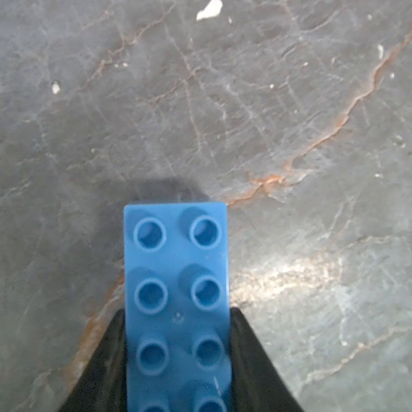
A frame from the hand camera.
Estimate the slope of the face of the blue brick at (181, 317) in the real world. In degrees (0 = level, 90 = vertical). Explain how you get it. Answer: Normal (right, down, forward): (0.17, 0.03, -0.99)
Up: (0.20, 0.09, -0.98)
Result: 4 degrees.
